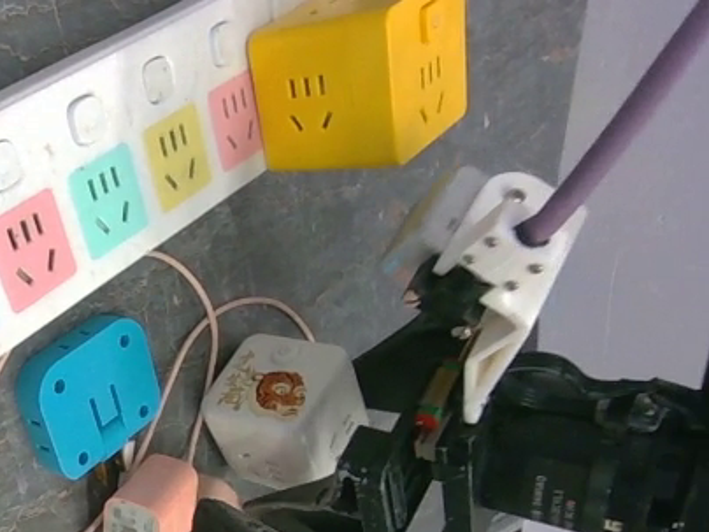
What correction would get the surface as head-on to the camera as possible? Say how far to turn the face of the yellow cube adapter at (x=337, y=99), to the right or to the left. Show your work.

Normal (right, down, forward): (-0.47, 0.42, -0.78)
Result: turn it 30° right

